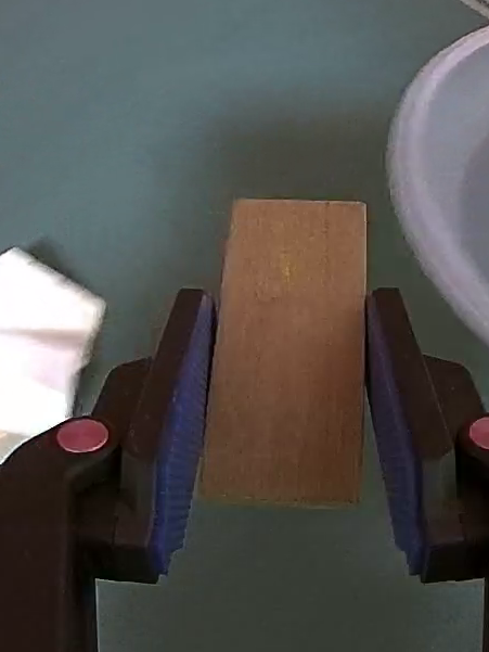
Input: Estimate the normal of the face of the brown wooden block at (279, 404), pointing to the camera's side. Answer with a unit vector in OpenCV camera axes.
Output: (-0.10, -0.21, -0.97)
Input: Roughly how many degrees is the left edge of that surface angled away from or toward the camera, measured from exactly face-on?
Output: away from the camera by 3 deg
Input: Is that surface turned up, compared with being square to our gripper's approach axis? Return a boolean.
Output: true
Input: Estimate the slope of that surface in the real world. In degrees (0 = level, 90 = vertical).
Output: 20 deg
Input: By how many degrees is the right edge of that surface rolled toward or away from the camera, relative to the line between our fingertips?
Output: toward the camera by 2 deg
